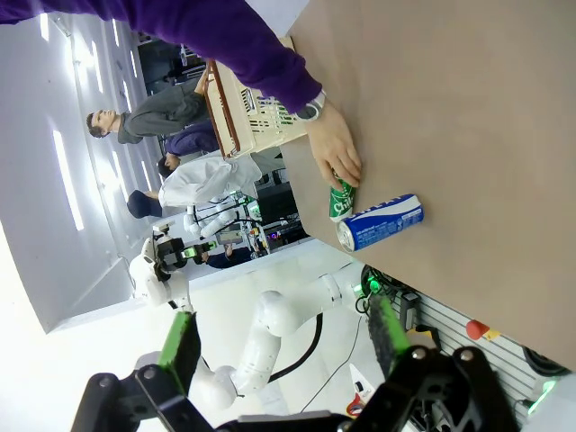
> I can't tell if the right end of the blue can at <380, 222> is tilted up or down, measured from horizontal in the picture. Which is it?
Up
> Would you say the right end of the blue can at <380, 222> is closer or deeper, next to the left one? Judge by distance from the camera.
Deeper
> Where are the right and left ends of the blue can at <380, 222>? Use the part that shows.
<421, 204> and <339, 240>
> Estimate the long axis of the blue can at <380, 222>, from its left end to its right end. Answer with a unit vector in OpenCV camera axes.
(0.91, -0.35, 0.20)
